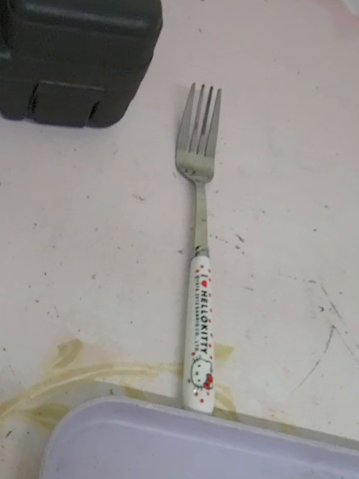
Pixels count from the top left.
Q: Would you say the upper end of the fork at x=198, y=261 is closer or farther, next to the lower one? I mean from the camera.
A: farther
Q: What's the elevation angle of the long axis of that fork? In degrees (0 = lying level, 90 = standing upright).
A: 4 degrees
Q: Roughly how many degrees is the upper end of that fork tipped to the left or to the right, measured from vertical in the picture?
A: 1 degree left
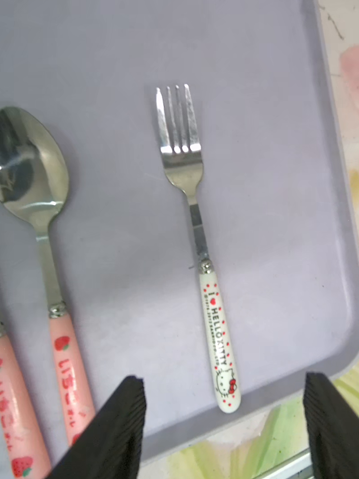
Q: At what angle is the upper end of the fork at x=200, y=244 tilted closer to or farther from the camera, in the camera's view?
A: 3 degrees closer
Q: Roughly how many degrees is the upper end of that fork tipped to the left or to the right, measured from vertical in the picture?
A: 11 degrees left
